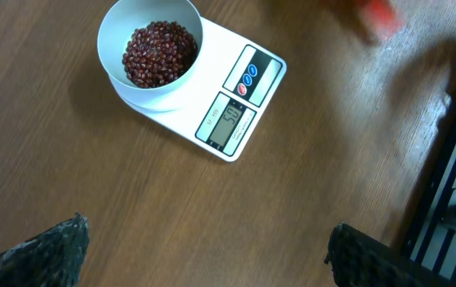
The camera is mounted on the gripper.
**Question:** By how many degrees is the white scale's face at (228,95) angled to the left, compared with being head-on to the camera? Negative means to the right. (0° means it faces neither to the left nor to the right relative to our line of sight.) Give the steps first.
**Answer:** Normal (right, down, forward): x=0.09, y=-0.08, z=-0.99
Result: -5

